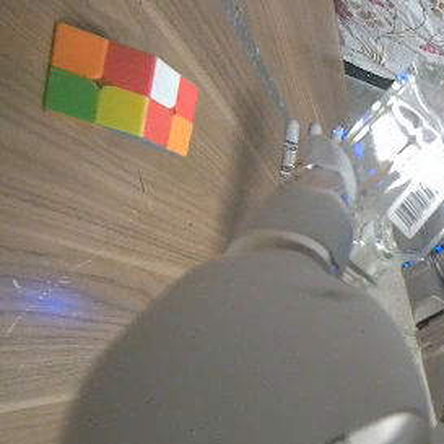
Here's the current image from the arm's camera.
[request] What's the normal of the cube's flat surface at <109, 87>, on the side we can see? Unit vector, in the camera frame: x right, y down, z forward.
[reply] x=-0.40, y=-0.06, z=-0.91
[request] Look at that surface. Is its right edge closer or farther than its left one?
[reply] closer
